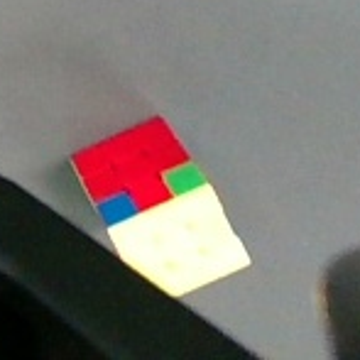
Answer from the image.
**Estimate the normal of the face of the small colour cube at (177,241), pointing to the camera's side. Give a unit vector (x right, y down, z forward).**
(0.37, 0.60, -0.71)

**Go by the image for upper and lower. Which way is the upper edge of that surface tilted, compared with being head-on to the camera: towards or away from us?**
Towards us

